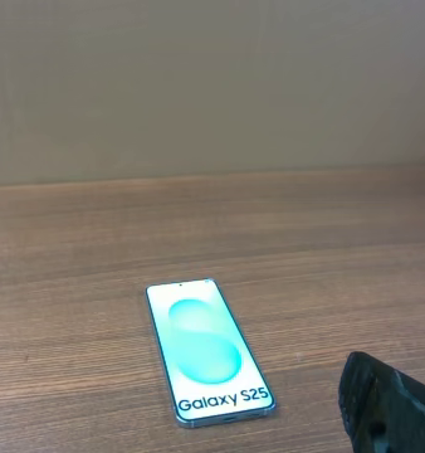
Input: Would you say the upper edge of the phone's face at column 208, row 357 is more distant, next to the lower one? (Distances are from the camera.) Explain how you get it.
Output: Normal (right, down, forward): x=0.07, y=-0.87, z=-0.49
Result: Yep
